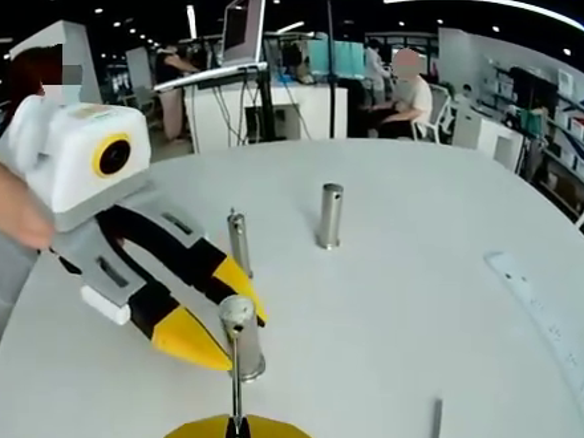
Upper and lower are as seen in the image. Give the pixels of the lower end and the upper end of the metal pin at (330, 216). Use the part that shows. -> (326, 249) and (333, 183)
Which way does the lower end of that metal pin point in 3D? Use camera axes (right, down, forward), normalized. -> (-0.02, 0.85, 0.52)
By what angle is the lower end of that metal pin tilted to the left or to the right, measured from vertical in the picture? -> 6 degrees left
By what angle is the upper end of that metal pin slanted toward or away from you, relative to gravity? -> 0 degrees
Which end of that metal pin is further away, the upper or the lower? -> Lower
